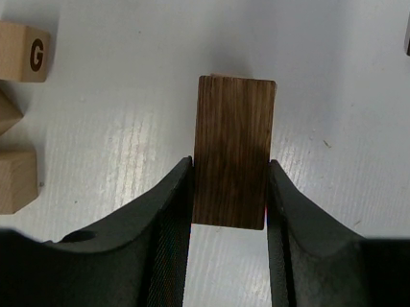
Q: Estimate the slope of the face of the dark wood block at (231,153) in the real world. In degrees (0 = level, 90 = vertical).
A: 5°
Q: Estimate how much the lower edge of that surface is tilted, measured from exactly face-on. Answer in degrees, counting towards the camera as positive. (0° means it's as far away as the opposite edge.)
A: -8
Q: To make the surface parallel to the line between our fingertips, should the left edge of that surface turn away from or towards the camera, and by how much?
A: Turn it away from the camera by 2°
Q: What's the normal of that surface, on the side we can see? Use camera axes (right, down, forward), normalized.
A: x=-0.08, y=0.14, z=-0.99
